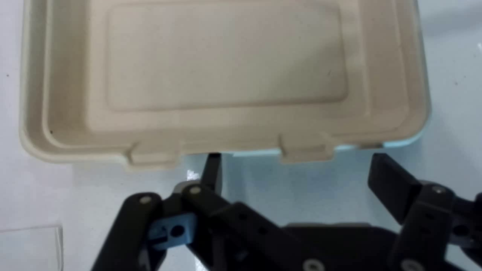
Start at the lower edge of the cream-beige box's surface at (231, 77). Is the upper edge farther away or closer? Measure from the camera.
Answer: Farther away.
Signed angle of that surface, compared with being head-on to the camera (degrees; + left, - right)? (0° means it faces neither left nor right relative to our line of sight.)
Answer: 2
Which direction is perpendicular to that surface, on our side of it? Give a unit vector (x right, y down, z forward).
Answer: x=0.00, y=-0.13, z=-0.99
